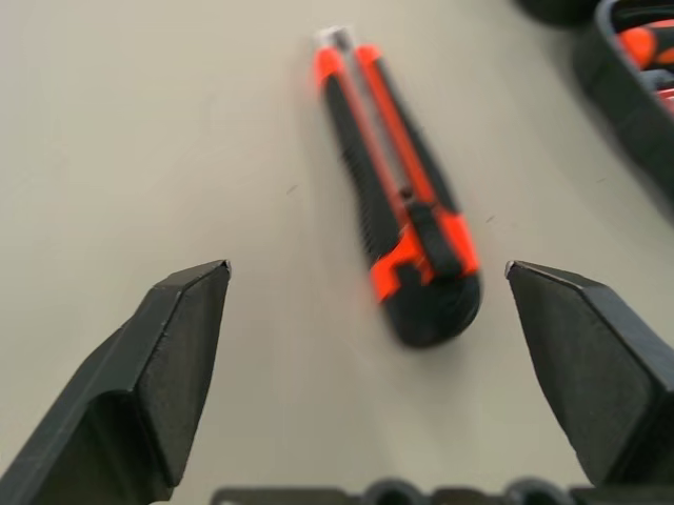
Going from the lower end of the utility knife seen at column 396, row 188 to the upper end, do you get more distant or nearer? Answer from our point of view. More distant
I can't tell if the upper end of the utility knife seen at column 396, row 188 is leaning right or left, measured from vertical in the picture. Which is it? Left
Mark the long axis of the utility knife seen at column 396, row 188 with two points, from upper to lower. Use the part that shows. column 337, row 23 and column 449, row 341
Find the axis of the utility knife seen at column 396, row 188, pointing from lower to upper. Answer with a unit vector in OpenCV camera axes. x=-0.23, y=-0.88, z=0.41
